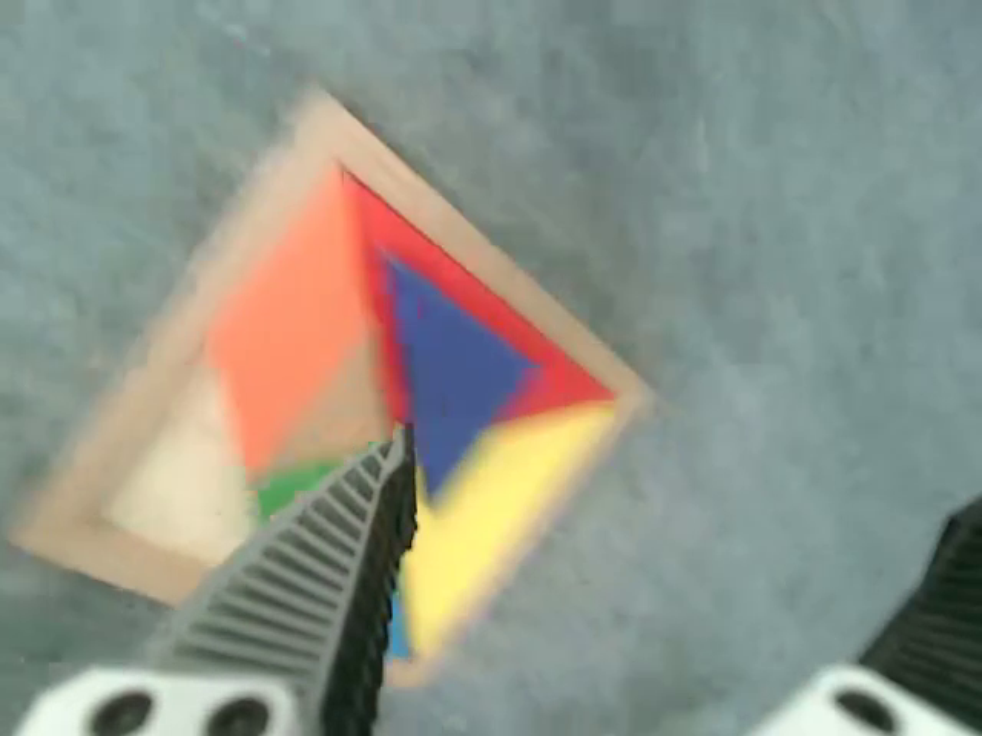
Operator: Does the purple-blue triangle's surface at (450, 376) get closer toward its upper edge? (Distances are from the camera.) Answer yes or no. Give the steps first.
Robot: Normal (right, down, forward): (0.38, 0.31, -0.87)
Result: Yes.
